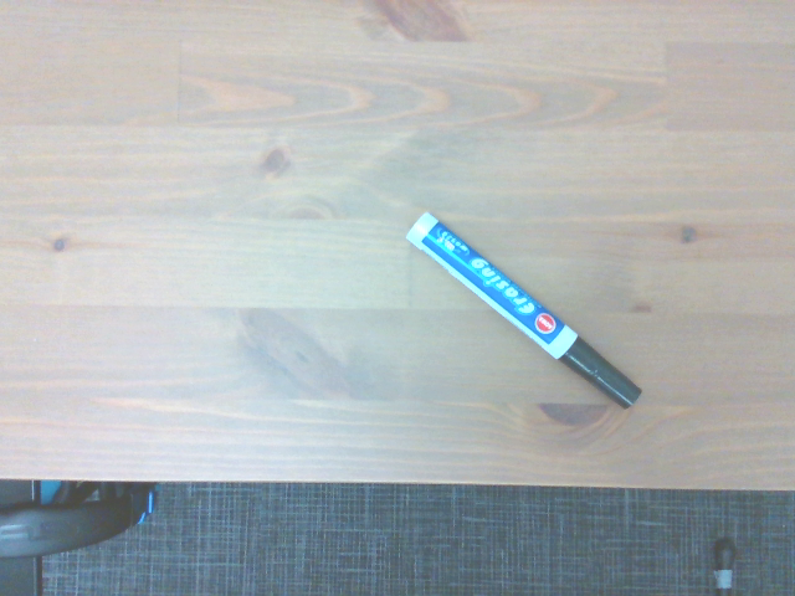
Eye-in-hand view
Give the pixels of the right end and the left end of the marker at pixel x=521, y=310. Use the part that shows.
x=635, y=401 and x=414, y=223

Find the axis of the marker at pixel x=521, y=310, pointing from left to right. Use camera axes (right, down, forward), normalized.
[0.78, 0.63, -0.02]

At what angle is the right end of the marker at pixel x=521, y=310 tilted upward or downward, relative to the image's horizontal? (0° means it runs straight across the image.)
down by 39 degrees

